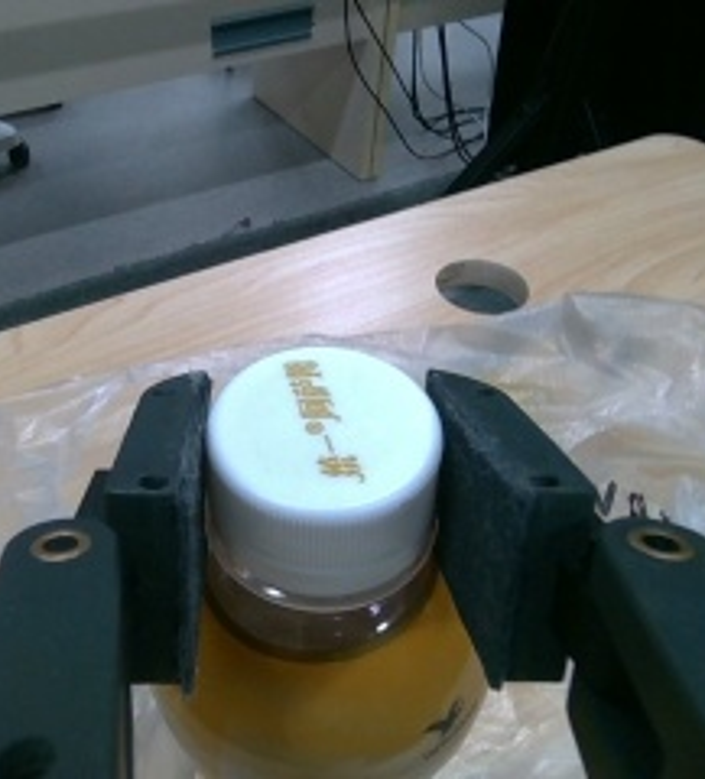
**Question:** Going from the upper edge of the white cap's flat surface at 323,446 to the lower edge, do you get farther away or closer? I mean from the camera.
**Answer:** Closer

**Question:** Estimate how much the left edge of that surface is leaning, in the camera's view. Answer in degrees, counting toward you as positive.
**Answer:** 6

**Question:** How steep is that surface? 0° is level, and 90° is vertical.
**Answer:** 7°

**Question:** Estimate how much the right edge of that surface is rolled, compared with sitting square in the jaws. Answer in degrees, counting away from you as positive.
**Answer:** 0

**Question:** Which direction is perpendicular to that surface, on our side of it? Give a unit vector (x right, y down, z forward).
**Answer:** [0.09, -0.79, -0.61]

